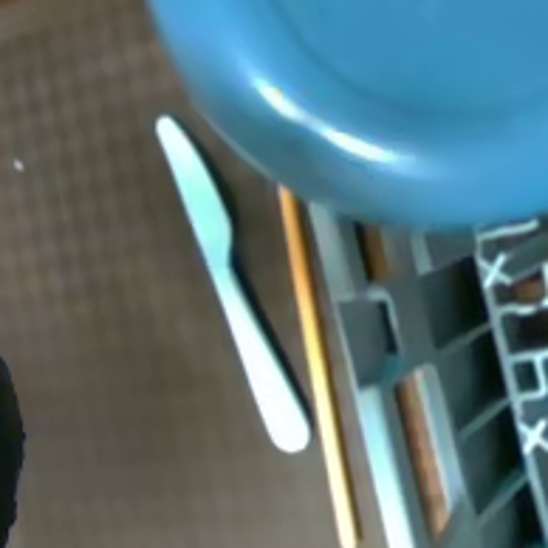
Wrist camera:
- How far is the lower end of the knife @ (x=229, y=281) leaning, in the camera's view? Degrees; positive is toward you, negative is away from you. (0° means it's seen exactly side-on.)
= 4
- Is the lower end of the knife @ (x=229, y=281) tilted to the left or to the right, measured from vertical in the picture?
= right
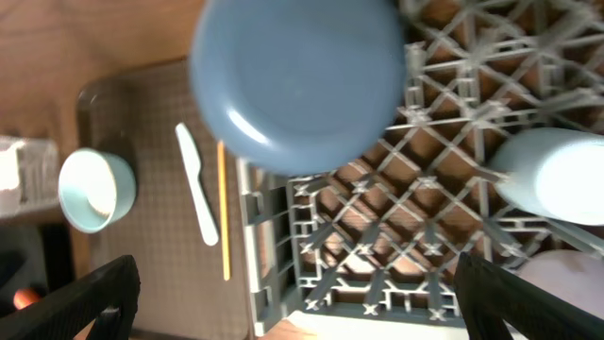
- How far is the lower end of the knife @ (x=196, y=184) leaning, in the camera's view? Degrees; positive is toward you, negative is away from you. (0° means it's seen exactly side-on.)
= 4
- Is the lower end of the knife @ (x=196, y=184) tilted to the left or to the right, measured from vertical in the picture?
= right
